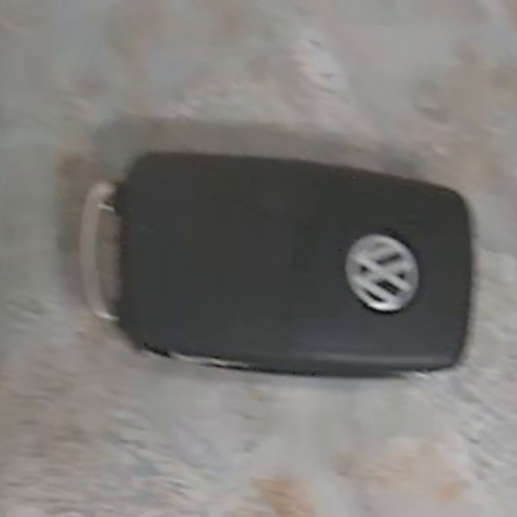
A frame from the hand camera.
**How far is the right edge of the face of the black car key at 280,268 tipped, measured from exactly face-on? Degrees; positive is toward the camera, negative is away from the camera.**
-1

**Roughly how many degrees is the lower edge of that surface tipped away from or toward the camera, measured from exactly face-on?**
Toward the camera by 12°.

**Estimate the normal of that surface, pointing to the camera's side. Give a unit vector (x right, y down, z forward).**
(0.00, -0.22, -0.98)

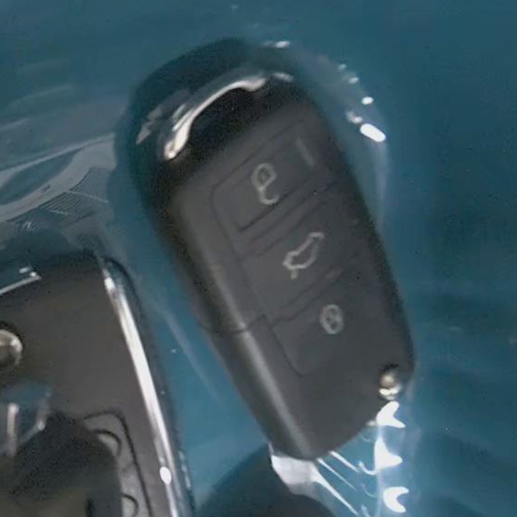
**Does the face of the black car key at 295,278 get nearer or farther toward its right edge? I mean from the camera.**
Farther.

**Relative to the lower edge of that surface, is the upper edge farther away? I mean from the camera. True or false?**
False.

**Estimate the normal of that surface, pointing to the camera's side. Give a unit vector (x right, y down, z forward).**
(0.49, 0.20, -0.85)

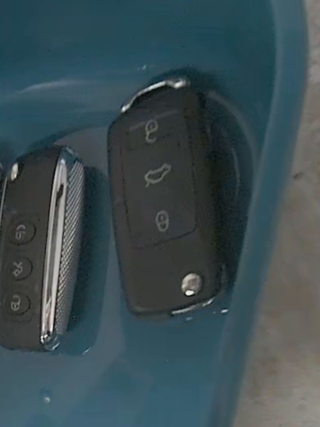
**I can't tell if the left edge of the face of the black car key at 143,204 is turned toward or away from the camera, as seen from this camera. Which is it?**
Away from the camera.

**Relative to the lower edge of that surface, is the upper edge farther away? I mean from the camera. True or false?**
True.

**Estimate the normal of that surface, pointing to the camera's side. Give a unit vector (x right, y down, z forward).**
(-0.29, -0.20, -0.93)

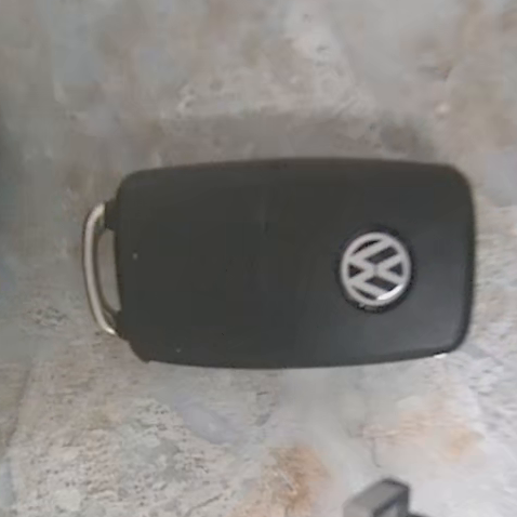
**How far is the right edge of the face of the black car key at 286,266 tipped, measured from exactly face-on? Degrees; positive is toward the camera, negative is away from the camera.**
7

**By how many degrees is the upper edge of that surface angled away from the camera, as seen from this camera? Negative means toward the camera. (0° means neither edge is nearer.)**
-4

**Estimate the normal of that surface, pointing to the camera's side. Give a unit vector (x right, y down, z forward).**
(-0.15, 0.06, -0.99)

